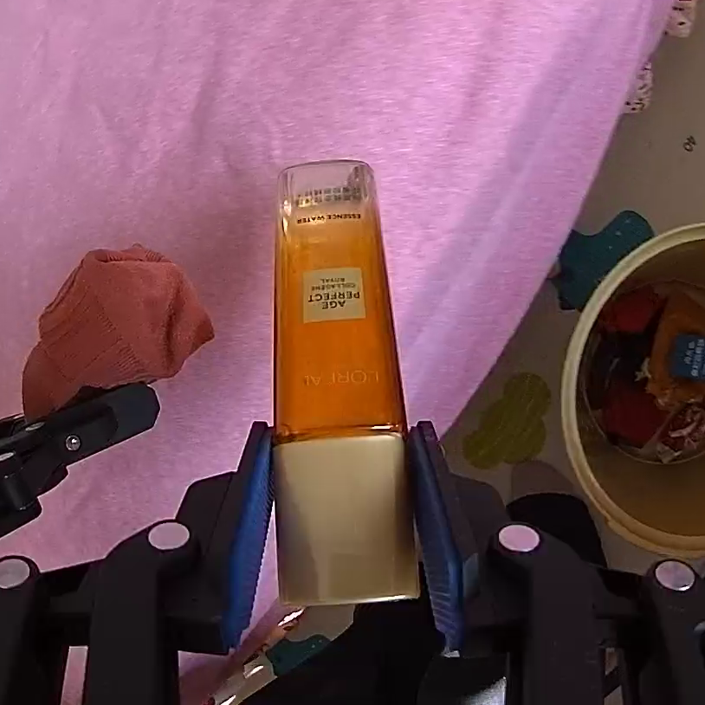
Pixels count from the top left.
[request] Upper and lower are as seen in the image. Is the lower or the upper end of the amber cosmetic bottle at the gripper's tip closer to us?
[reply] The lower end
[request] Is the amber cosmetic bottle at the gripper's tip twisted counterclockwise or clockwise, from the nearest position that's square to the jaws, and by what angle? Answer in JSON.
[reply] {"direction": "counterclockwise", "degrees": 4}
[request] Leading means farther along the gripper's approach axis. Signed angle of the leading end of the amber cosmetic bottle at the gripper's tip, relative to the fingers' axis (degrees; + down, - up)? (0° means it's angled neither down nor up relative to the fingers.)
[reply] -47
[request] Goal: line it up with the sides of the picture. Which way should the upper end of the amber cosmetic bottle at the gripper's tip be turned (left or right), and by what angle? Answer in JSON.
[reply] {"turn": "right", "degrees": 3}
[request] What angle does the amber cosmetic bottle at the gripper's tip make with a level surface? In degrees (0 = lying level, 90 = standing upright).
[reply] 22 deg
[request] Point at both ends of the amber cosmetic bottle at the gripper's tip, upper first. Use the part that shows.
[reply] x=326, y=161 and x=346, y=603
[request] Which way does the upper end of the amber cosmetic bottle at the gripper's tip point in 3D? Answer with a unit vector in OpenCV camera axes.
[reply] x=-0.06, y=-0.92, z=0.39
